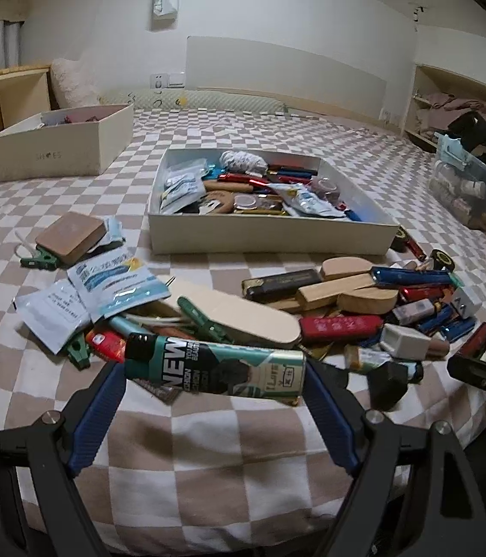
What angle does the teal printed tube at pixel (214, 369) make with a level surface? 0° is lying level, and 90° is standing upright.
4 deg
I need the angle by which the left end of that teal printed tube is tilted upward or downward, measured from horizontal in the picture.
upward by 8 deg
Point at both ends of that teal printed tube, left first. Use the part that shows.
(124, 353) and (304, 378)
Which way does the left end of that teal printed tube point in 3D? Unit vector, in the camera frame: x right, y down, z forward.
[-0.99, -0.11, 0.00]
